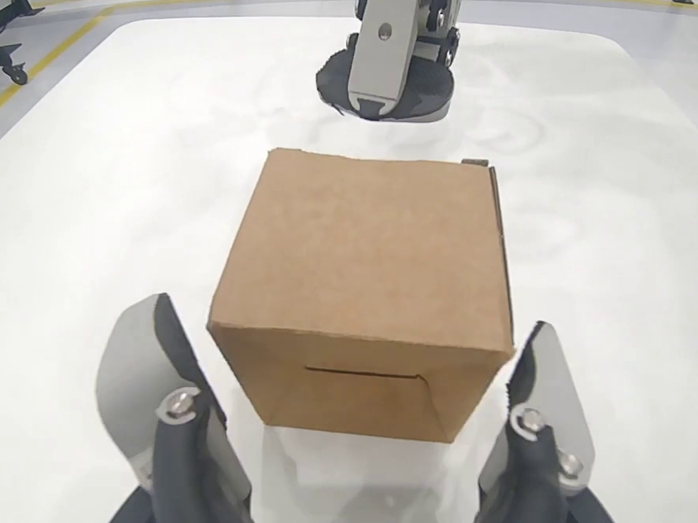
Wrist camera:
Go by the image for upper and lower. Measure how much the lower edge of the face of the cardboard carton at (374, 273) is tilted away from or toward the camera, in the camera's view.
41 deg toward.
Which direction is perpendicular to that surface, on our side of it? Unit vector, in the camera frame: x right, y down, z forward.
(-0.03, -0.68, -0.74)
